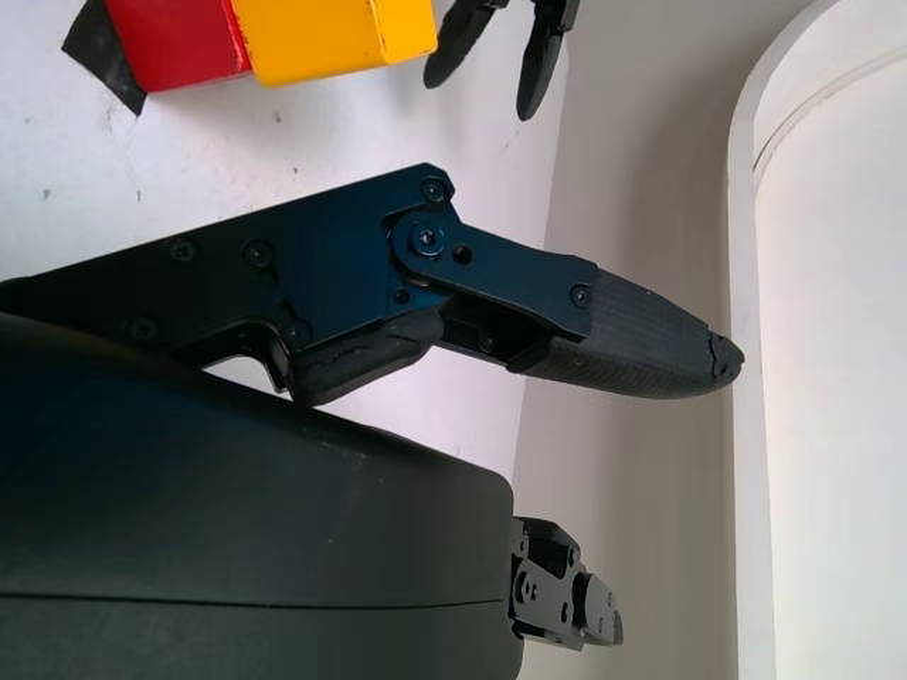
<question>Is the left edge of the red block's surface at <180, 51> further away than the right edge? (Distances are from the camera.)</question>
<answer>Yes.</answer>
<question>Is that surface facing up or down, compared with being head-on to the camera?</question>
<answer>Down.</answer>
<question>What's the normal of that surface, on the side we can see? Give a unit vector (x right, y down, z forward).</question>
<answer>x=-0.32, y=0.52, z=-0.79</answer>
